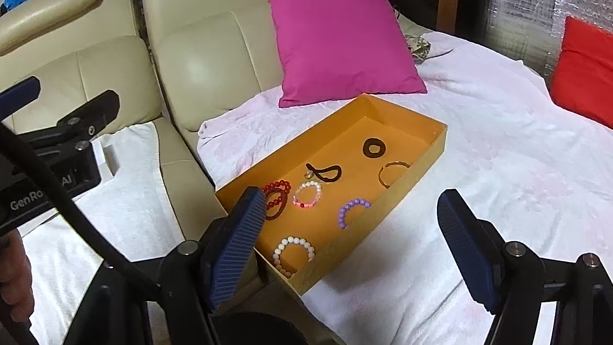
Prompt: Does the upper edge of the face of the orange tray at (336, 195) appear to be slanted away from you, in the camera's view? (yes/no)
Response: Yes

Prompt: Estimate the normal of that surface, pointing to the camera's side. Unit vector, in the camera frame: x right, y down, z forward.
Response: (-0.17, -0.70, -0.70)

